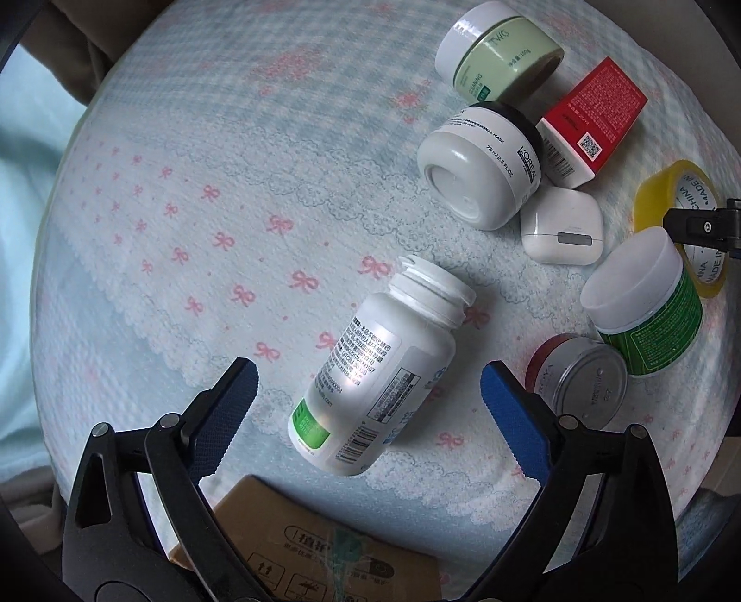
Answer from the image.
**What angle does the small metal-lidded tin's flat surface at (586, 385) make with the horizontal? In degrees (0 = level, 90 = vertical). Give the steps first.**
Normal (right, down, forward): (-0.13, 0.03, -0.99)
Up: (-0.11, 0.05, -0.99)
Result: 1°

